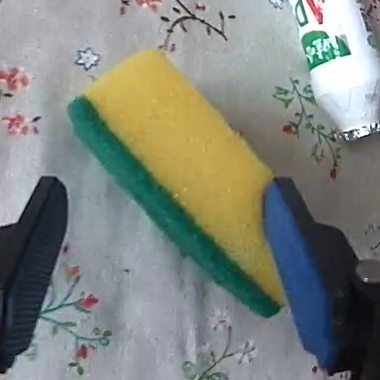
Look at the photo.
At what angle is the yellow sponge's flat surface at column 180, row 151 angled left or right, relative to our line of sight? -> 12 degrees right
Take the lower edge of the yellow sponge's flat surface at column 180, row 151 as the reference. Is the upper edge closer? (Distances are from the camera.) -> No
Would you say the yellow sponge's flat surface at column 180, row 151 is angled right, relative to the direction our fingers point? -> Yes
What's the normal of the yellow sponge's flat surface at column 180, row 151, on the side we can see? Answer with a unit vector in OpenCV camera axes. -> x=0.23, y=-0.10, z=-0.97
